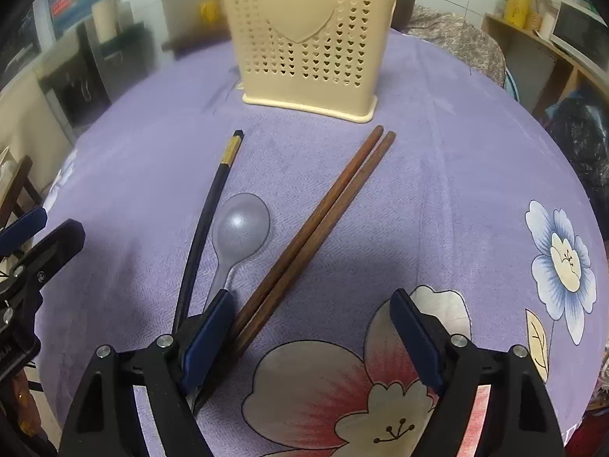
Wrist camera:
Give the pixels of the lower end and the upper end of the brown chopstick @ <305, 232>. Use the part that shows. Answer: <229, 337> and <382, 127>
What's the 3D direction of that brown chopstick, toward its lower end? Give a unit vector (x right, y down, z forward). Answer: [-0.55, 0.74, -0.40]
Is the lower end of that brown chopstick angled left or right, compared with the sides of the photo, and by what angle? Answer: 36° left
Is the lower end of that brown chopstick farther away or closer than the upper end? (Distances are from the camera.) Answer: closer
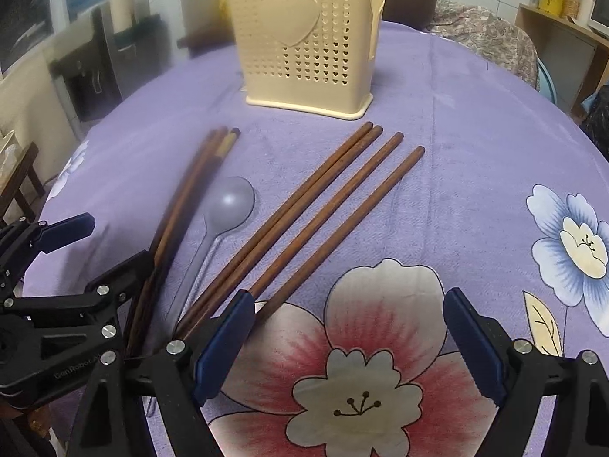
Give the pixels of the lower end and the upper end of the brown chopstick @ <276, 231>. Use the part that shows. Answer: <180, 341> and <380, 126>
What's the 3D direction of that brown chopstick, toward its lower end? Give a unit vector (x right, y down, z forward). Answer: [-0.61, 0.68, -0.39]
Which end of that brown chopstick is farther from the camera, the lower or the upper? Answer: upper
